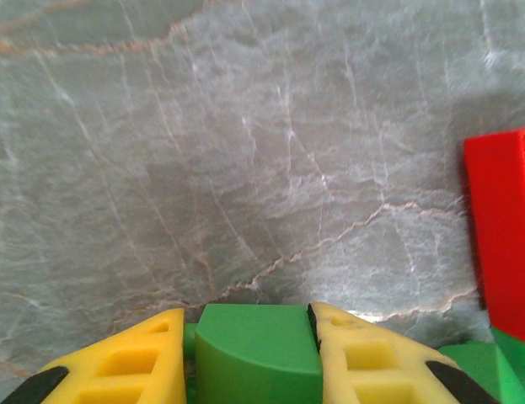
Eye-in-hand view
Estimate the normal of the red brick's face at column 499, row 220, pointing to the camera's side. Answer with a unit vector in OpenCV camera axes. [-0.96, 0.20, -0.20]
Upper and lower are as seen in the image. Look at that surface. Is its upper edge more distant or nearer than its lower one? nearer
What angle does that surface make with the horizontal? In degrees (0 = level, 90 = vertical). 89 degrees
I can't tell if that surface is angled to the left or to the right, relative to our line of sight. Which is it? left
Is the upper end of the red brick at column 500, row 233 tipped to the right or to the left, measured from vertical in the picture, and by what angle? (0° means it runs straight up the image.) left by 4 degrees
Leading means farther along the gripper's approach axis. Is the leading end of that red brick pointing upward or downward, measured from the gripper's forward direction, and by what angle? up by 73 degrees
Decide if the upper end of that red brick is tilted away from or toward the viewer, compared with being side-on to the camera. toward
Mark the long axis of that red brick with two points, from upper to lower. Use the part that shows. column 494, row 133 and column 506, row 338
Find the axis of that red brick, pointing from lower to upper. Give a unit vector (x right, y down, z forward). [-0.17, -0.97, -0.16]
